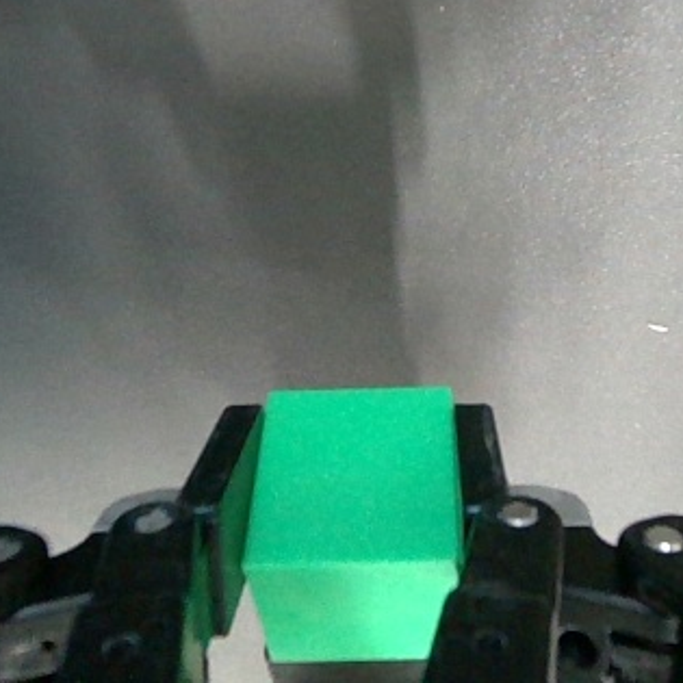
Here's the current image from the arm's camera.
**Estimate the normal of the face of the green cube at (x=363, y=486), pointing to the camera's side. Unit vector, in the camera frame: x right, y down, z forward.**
[-0.08, -0.64, -0.76]

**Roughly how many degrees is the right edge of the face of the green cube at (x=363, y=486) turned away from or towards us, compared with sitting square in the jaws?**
0°.

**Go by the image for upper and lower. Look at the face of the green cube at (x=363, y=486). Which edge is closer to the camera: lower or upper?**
The lower edge.

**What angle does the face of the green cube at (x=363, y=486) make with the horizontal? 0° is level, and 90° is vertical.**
89°.

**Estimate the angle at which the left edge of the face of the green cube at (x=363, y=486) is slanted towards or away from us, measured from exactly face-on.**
4° away from us.

